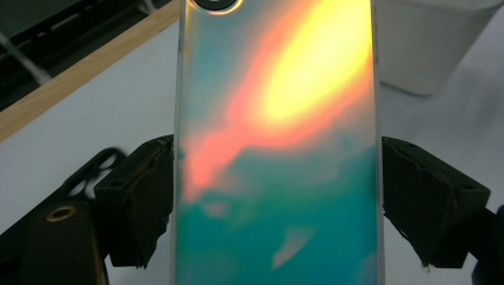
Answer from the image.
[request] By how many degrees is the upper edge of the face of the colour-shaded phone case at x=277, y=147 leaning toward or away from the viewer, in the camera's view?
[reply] 3 degrees away
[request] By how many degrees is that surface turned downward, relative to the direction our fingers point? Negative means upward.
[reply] -22
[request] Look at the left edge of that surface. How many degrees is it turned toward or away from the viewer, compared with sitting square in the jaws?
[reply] 2 degrees toward
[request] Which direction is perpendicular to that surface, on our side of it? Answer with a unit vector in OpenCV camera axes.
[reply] x=0.03, y=-0.07, z=-1.00
